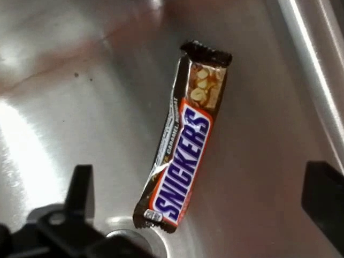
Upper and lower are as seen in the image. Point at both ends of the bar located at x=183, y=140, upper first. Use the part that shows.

x=214, y=46 and x=153, y=233

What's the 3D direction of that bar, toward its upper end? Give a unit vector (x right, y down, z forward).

[0.29, -0.94, -0.19]

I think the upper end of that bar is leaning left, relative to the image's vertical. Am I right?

No

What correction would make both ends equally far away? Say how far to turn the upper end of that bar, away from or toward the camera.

Turn it 13° away from the camera

